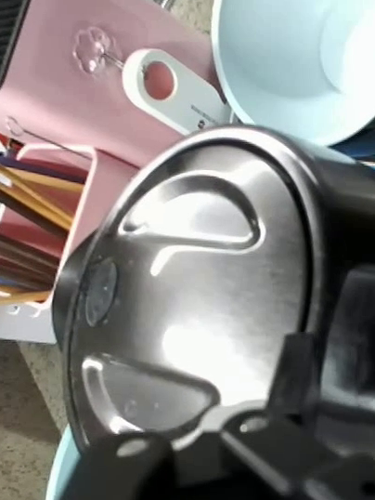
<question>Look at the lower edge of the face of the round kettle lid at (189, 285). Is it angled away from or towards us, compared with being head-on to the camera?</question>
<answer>towards us</answer>
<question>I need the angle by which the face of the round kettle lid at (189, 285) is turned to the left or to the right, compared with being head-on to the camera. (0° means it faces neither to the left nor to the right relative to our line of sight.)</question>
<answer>to the left by 49 degrees</answer>
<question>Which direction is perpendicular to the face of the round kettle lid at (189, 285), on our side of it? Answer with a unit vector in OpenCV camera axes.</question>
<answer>[-0.73, -0.26, -0.63]</answer>
